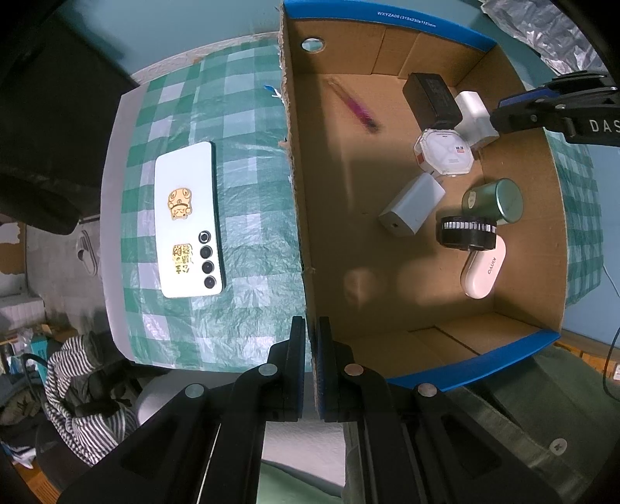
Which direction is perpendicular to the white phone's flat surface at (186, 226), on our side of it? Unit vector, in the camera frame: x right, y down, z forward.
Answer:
(0.00, 0.00, -1.00)
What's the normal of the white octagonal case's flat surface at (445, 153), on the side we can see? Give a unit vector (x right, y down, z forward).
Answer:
(-0.01, 0.00, -1.00)
